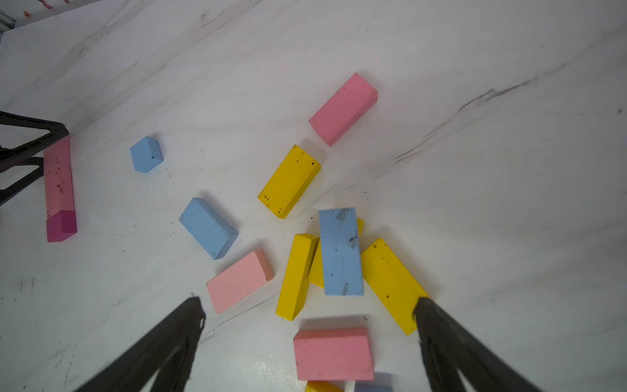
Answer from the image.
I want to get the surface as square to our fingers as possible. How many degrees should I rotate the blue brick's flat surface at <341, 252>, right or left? turn it right by 20°
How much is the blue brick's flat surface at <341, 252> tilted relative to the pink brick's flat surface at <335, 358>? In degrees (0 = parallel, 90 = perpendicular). 2°
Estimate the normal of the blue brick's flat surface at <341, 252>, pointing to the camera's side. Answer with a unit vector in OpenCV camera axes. (-0.25, -0.14, -0.96)
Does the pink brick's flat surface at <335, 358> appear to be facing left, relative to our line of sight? yep
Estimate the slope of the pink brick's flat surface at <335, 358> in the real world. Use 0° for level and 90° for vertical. 2°
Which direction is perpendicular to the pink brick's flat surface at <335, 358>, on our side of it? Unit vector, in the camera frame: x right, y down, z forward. (-0.23, -0.10, -0.97)
